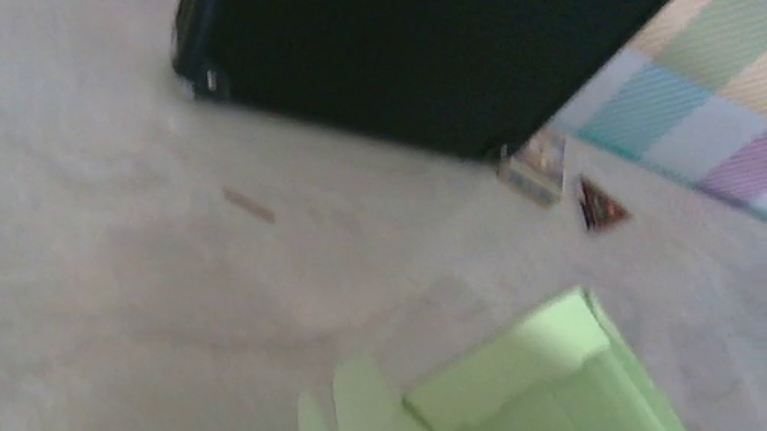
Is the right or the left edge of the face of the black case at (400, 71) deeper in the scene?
Right
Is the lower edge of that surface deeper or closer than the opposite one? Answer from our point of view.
Deeper
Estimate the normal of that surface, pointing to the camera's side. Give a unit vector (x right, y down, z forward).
(0.17, 0.83, -0.53)
